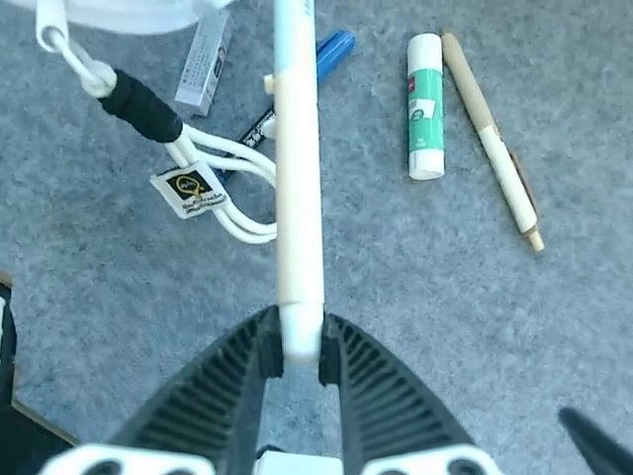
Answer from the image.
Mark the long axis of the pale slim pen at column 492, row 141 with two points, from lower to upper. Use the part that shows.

column 541, row 250 and column 442, row 30

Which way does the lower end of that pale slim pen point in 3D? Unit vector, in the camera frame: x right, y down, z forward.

[0.37, 0.92, -0.11]

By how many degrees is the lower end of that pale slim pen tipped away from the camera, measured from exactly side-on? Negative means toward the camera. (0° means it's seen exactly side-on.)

-9

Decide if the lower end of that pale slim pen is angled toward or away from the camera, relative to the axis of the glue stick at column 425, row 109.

away

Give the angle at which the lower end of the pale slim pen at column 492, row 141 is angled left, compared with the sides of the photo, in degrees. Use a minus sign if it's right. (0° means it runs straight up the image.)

-24

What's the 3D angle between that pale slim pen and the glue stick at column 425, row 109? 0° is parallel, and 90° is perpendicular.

22°

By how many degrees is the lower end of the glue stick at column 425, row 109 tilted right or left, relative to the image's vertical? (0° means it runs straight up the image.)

2° right

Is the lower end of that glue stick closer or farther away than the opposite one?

closer

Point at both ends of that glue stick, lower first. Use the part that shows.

column 427, row 179 and column 423, row 34

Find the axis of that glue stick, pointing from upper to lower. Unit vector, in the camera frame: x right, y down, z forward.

[-0.01, 0.99, -0.15]

